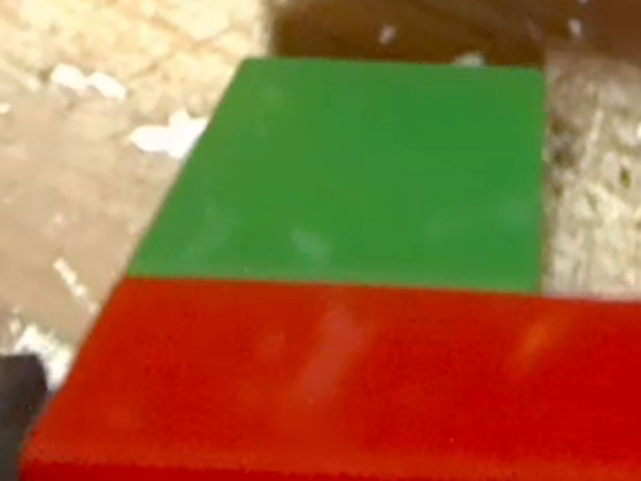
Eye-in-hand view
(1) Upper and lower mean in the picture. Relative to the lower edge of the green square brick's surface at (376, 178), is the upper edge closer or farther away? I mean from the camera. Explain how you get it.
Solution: Normal (right, down, forward): (0.02, -0.85, -0.52)
Result: farther away
